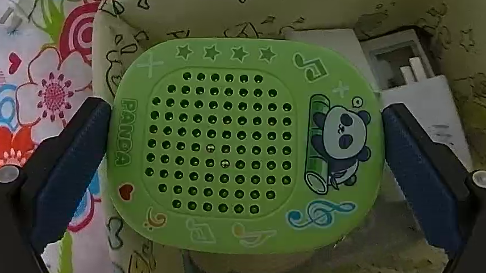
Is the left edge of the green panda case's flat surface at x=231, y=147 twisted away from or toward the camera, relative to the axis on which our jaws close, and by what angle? 2° away
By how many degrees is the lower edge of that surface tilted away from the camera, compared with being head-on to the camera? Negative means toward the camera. -5
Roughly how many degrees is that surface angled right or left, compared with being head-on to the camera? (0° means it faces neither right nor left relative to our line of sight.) 3° left
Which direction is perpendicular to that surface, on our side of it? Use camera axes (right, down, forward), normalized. [-0.01, -0.12, -0.99]
